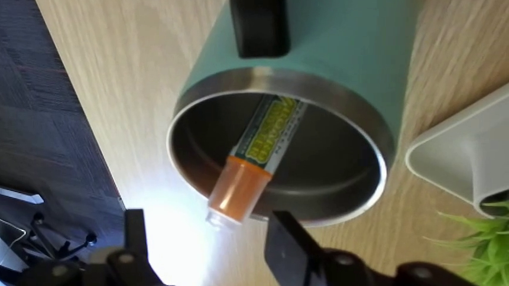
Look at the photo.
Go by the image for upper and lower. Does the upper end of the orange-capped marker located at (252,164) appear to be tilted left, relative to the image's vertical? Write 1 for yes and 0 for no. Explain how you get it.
Ends: upper (289,96); lower (218,227)
Result: 0

